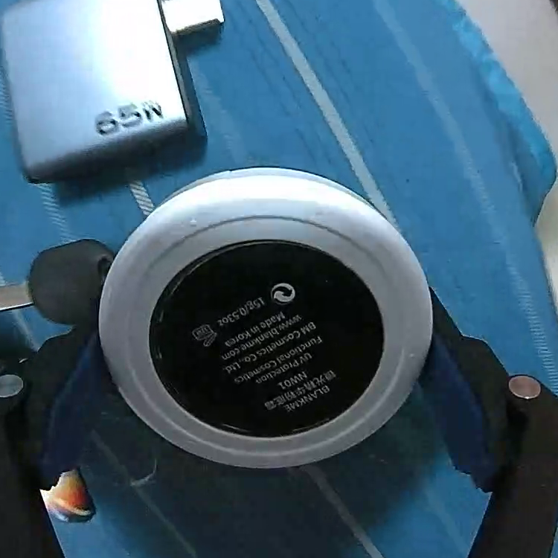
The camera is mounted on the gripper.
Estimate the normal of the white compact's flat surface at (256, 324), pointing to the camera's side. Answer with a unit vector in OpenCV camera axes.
(0.04, 0.36, -0.93)

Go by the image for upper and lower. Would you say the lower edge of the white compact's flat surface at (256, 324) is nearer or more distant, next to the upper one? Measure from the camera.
More distant.

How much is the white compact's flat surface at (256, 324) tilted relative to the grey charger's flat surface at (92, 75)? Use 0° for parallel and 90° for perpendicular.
7°.

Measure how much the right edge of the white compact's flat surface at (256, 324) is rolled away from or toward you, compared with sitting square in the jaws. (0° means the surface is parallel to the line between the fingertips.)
0°.

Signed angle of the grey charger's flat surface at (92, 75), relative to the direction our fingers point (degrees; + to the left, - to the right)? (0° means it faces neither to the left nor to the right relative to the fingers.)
0

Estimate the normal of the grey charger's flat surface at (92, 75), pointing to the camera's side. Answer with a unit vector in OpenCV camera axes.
(0.05, 0.24, -0.97)

